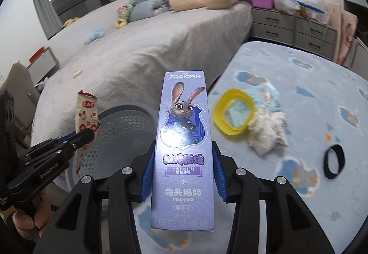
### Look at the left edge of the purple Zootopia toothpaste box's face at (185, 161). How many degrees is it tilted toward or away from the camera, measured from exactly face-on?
Away from the camera by 2°

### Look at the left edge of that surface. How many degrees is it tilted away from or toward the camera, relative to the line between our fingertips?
Away from the camera by 3°

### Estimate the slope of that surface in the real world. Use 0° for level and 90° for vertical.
13°

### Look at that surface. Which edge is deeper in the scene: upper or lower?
The upper edge

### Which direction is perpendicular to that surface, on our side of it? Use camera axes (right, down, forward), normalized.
x=-0.05, y=-0.46, z=-0.89

